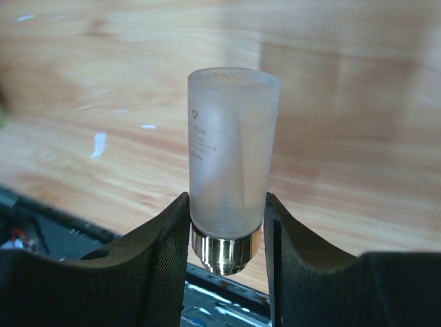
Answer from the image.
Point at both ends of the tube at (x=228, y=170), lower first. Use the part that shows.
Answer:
(x=224, y=274) and (x=232, y=68)
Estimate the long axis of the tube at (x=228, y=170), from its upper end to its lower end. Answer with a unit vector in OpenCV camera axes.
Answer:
[-0.02, 0.90, 0.43]
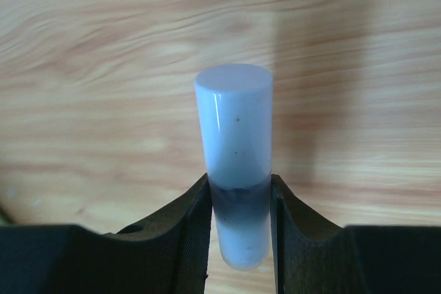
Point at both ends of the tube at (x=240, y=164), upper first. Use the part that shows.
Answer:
(x=234, y=64) and (x=246, y=270)
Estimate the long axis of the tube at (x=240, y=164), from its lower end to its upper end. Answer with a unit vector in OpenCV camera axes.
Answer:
[-0.08, -0.85, -0.52]
